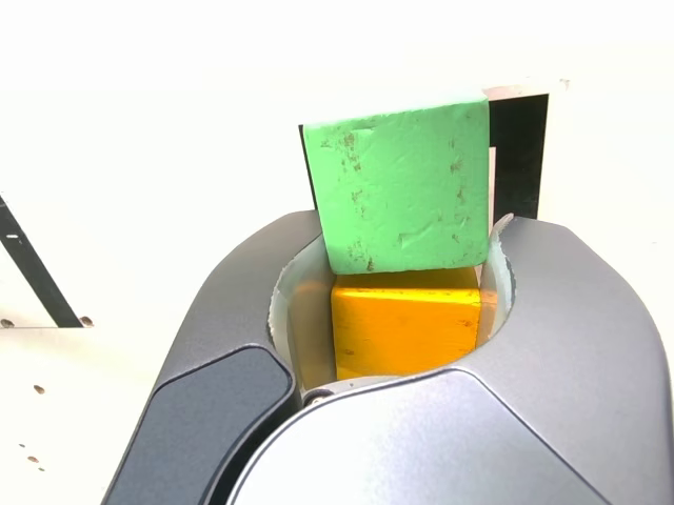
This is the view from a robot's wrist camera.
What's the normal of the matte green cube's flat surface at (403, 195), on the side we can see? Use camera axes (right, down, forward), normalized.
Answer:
[-0.16, 0.41, -0.90]
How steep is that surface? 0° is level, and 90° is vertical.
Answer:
7 degrees
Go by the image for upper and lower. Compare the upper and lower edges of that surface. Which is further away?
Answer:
Lower
